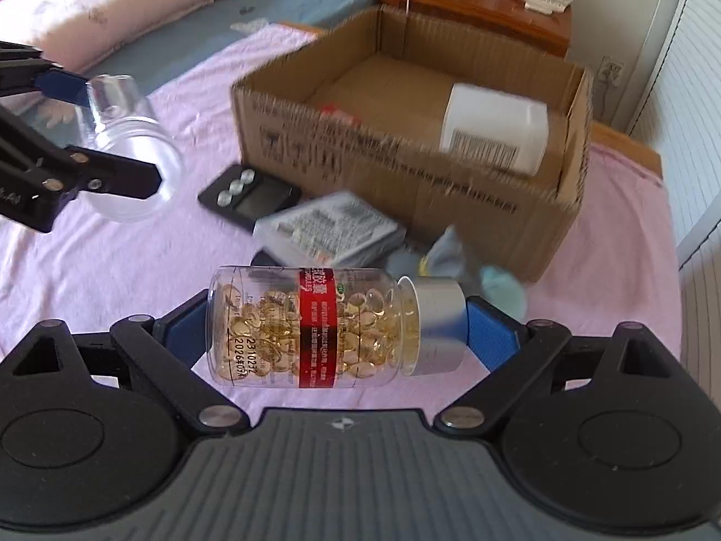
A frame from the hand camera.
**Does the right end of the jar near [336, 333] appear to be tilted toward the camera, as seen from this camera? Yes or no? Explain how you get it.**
Ends: right [466, 328]; left [207, 328]
Axis, left to right (right, down, forward): x=0.95, y=0.03, z=0.29
Result: no

